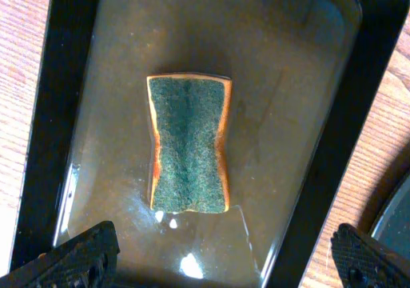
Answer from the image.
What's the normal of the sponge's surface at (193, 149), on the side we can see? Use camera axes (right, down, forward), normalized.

(0.13, 0.19, -0.97)

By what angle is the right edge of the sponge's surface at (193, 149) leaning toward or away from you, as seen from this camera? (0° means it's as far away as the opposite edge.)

5° away from me.

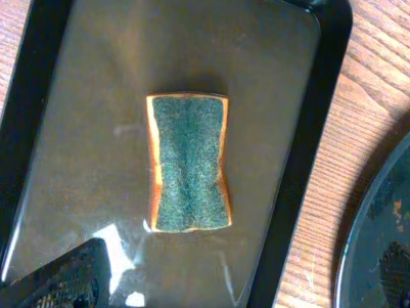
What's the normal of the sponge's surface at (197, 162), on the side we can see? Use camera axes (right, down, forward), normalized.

(0.32, 0.13, -0.94)

